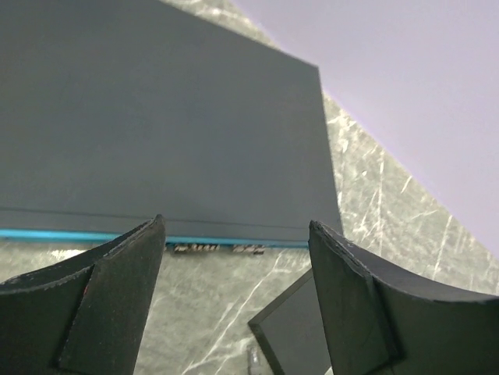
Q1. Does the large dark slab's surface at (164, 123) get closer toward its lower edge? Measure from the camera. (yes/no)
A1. Yes.

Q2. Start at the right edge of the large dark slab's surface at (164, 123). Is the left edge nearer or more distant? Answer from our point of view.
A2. Nearer.

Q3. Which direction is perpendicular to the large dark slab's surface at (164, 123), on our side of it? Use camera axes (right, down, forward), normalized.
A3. x=0.52, y=-0.27, z=-0.81

